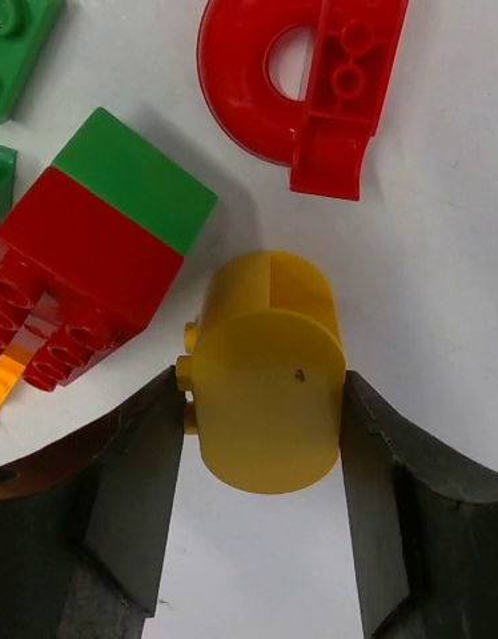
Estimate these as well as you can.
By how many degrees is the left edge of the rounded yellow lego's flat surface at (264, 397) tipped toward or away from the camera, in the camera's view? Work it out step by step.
Normal (right, down, forward): [-0.06, 0.49, -0.87]
Result: 2 degrees away.
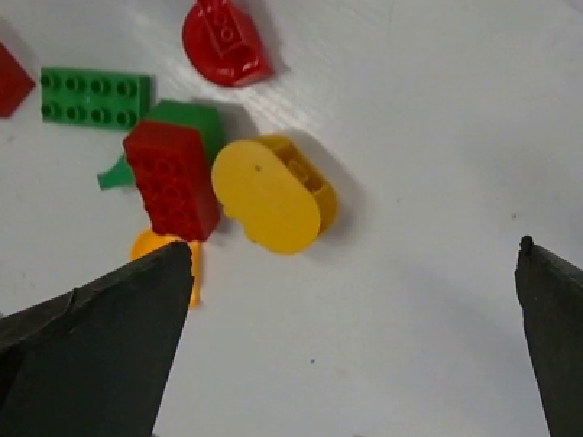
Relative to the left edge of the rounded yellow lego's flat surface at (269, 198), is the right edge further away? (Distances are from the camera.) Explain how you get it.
Normal (right, down, forward): [-0.34, 0.25, -0.91]
Result: No.
